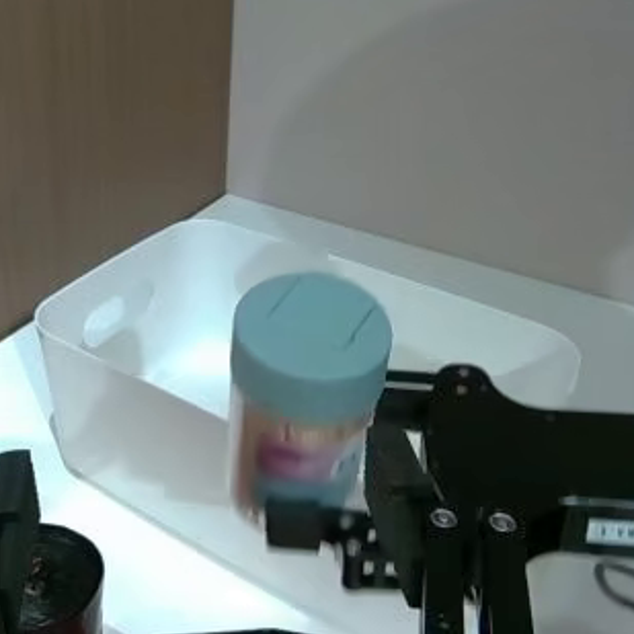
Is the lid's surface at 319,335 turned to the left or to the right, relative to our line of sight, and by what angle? Right by 7°
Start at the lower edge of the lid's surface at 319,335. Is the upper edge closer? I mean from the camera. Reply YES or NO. NO
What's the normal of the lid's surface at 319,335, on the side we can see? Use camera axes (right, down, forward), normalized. (0.08, -0.73, -0.68)
